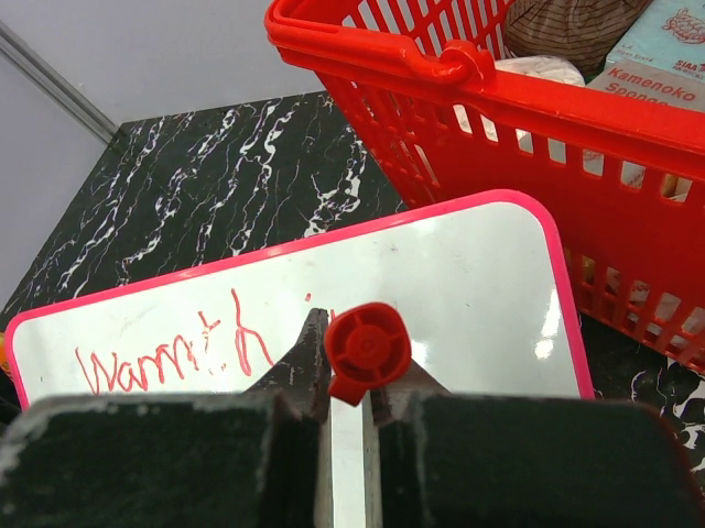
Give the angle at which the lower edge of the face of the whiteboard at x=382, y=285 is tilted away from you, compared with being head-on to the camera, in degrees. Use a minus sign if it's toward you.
6
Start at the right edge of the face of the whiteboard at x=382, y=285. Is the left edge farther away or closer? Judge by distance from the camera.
Farther away
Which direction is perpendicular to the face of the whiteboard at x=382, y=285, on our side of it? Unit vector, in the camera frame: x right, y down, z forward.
(-0.31, 0.06, -0.95)
